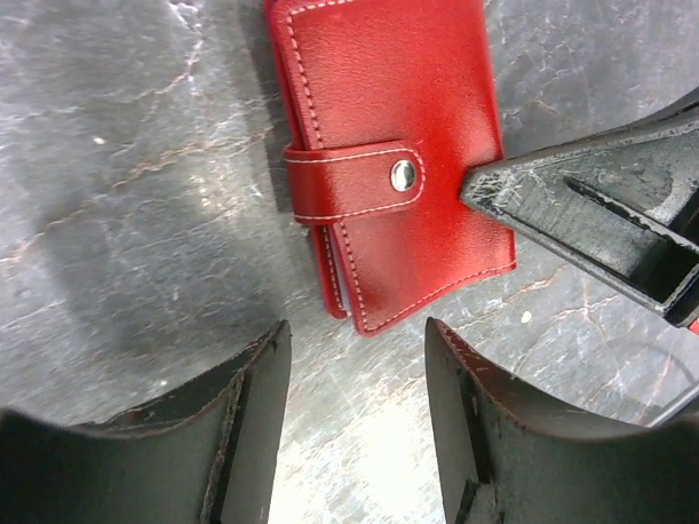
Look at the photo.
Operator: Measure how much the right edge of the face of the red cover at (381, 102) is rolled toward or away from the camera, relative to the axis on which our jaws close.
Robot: Away by 33 degrees
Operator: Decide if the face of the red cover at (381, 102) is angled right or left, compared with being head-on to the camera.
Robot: Right
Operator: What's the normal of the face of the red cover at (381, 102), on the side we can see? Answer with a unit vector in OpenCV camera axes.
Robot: [0.53, 0.23, -0.82]
